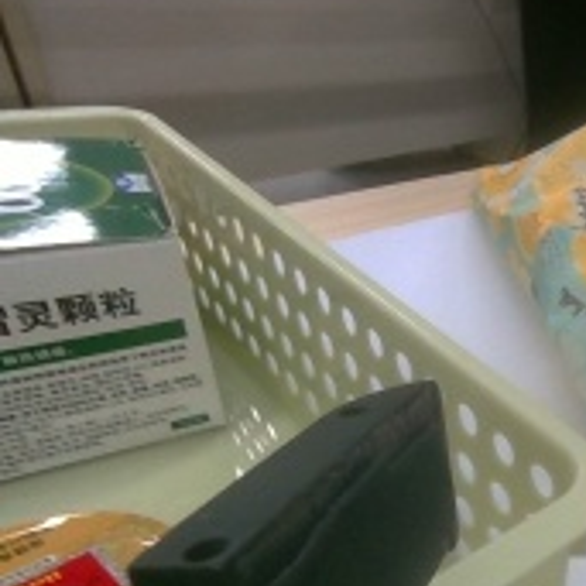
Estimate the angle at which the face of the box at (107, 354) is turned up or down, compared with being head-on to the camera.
29 degrees down
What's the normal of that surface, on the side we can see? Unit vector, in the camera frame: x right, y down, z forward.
x=0.25, y=0.42, z=-0.87
